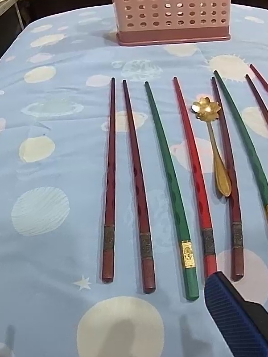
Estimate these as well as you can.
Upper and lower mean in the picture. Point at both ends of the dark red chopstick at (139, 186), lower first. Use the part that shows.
(149, 292) and (123, 80)
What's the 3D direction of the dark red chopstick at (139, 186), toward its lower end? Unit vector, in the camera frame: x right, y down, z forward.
(0.08, 0.75, -0.65)
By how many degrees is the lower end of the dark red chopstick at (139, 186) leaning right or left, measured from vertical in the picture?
right by 7°
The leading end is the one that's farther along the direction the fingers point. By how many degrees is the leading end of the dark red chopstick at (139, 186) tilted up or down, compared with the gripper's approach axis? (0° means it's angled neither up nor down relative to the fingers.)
up by 37°
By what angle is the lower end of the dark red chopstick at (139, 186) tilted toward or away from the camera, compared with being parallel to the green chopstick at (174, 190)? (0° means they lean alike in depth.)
0°
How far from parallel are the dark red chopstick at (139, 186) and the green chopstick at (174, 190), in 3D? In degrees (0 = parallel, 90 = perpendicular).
0°
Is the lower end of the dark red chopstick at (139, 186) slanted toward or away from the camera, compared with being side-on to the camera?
toward
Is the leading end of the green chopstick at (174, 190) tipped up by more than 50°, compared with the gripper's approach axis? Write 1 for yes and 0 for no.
0
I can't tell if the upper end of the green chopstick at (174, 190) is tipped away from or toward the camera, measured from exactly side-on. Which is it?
away
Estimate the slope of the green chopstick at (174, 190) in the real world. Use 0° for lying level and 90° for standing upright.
1°
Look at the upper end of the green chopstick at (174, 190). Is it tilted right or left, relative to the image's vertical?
left
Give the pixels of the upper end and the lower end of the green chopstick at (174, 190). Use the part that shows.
(145, 82) and (193, 300)
